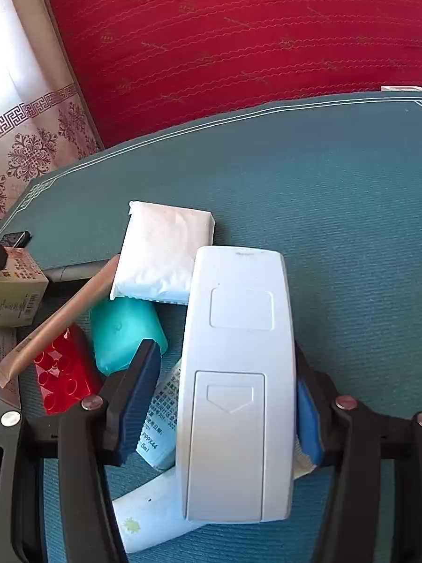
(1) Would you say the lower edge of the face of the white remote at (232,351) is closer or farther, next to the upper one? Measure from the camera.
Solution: Closer
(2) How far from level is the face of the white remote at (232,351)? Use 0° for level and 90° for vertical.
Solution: 13°
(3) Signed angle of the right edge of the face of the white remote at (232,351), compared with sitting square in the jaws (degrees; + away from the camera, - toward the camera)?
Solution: -2
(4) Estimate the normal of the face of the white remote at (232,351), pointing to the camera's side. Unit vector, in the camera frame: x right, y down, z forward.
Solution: [-0.06, -0.65, -0.76]
